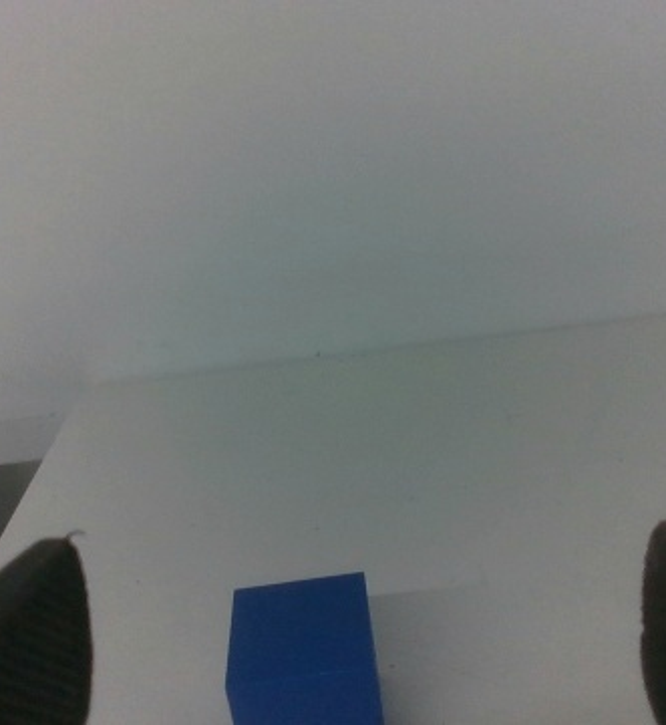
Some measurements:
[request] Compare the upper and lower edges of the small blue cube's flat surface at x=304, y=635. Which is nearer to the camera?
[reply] lower
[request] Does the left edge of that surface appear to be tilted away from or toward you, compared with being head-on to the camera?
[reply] away
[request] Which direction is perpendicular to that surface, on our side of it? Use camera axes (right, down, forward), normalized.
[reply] (-0.13, -0.88, -0.45)
